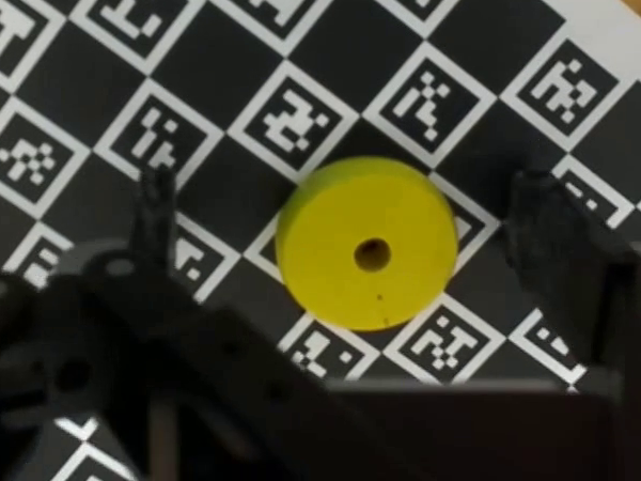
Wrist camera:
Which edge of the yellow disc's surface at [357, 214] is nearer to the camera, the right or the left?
Left.
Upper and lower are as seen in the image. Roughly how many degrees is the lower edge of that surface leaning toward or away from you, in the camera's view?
24° away.
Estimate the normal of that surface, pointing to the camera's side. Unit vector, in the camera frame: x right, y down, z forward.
x=0.13, y=0.42, z=-0.90
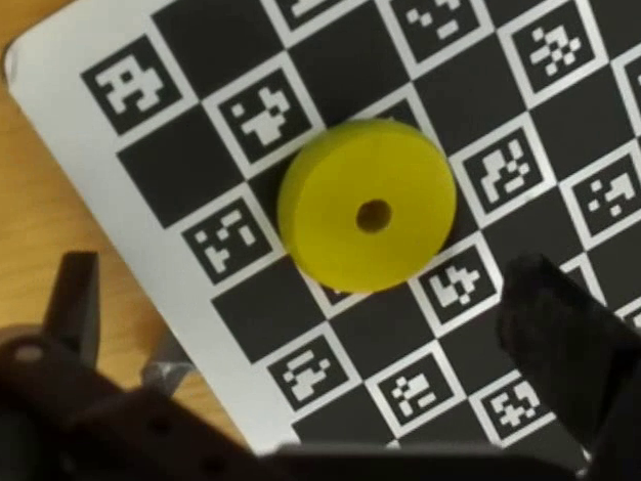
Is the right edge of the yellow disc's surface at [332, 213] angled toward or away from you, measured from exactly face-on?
Away.
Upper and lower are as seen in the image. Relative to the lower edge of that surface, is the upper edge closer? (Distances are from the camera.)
Yep.
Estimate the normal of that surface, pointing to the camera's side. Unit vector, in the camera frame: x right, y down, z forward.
x=0.33, y=0.38, z=-0.87
